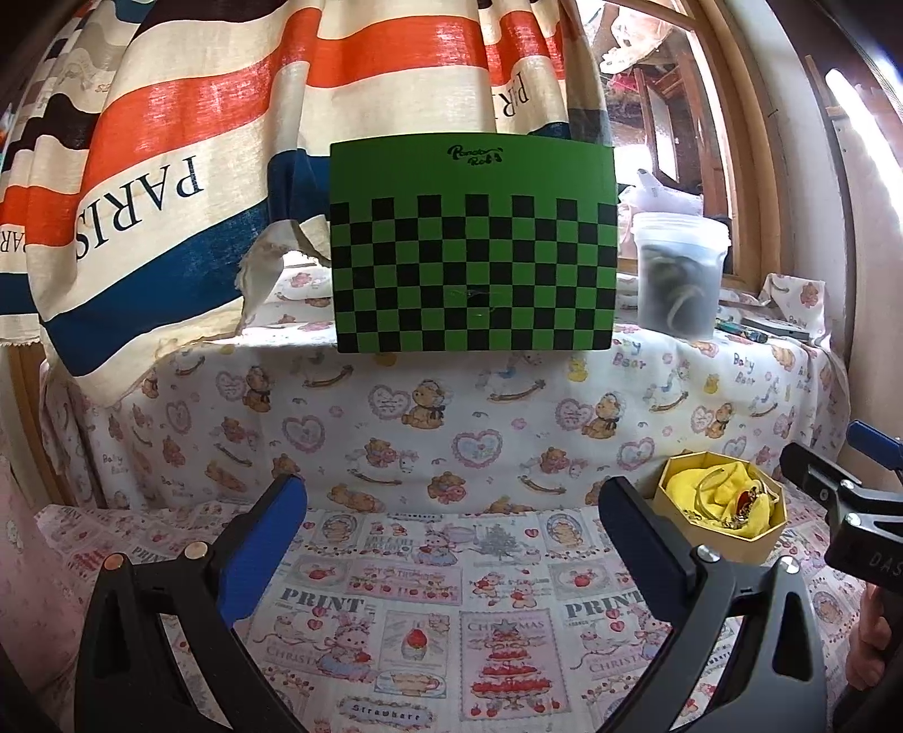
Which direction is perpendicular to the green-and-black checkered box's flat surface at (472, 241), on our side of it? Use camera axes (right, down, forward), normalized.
x=0.00, y=0.32, z=-0.95

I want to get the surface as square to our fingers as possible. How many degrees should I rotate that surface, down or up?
Turn it up by 5 degrees

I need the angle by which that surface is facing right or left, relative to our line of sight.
Right by 4 degrees

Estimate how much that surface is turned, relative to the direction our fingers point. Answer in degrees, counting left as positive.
1

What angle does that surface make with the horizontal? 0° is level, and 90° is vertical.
86 degrees

